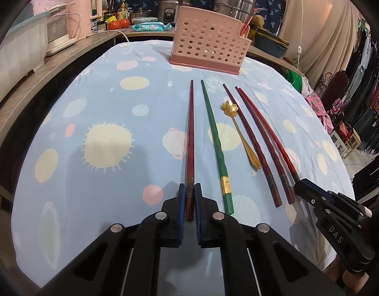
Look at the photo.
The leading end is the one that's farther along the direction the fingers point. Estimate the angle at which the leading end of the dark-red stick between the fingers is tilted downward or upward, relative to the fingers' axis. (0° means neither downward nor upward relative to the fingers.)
Up by 37°
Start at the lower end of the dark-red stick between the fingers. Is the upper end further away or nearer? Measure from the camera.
Further away
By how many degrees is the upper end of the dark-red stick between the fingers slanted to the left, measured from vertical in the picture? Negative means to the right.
-1
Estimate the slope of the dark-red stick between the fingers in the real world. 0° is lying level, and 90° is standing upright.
2°
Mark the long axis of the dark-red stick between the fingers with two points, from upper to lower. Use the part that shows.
column 191, row 80 and column 189, row 221
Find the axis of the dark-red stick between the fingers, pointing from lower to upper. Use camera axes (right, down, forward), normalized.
x=0.02, y=-0.79, z=0.61
